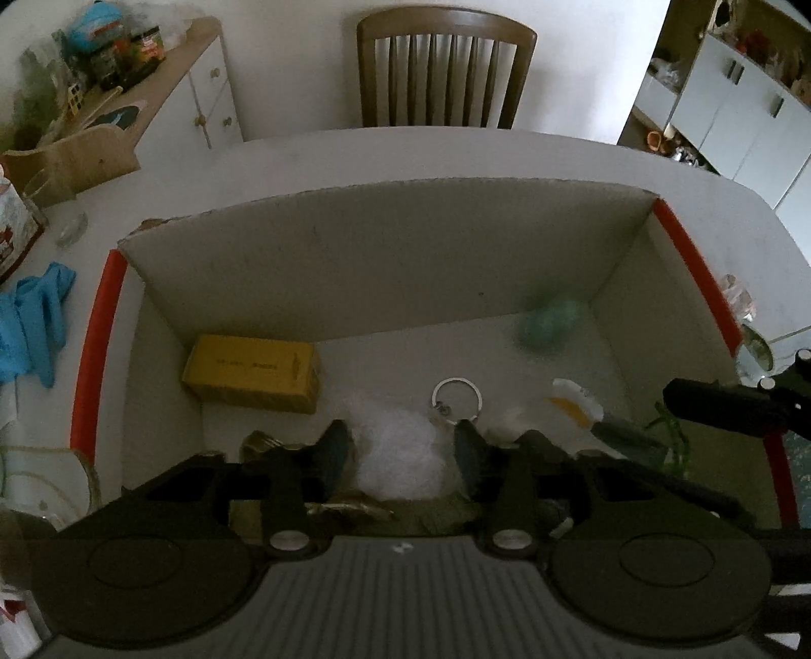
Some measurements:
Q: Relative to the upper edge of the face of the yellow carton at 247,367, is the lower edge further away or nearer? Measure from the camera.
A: nearer
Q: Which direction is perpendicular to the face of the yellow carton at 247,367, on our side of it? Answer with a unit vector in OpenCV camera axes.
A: (0.08, -0.45, -0.89)
